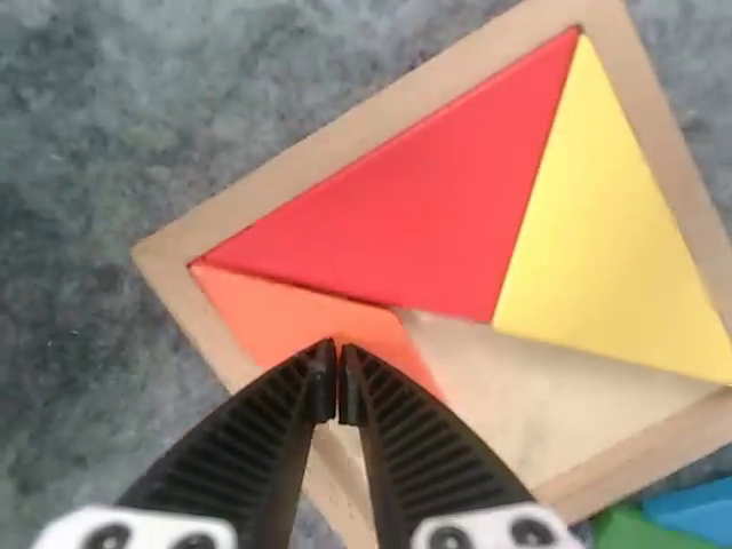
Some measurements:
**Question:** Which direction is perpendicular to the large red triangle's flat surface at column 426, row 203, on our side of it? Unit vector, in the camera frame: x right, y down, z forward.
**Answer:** (0.01, 0.21, -0.98)

